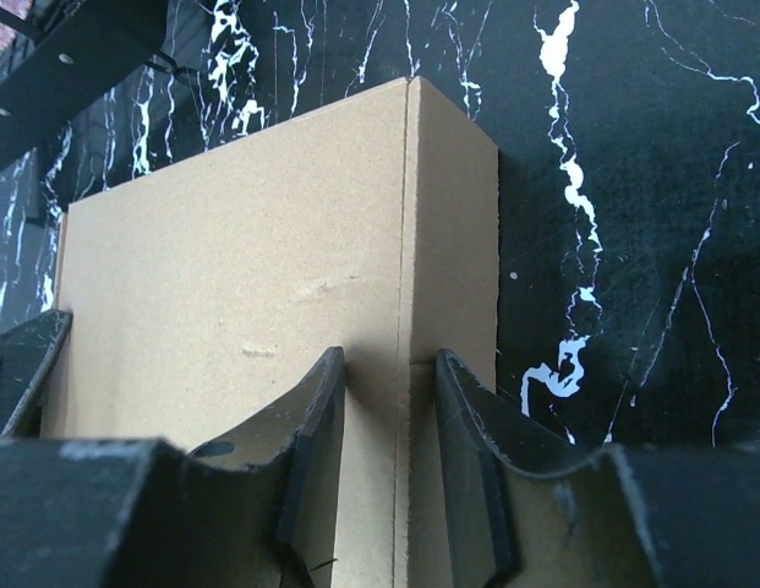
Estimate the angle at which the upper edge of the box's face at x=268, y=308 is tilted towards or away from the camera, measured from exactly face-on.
Away by 8 degrees
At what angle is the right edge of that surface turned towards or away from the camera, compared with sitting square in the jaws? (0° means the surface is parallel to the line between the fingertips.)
Towards by 34 degrees
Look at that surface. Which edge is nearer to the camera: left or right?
Right
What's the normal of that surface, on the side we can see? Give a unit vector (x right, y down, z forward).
[-0.60, -0.11, -0.80]
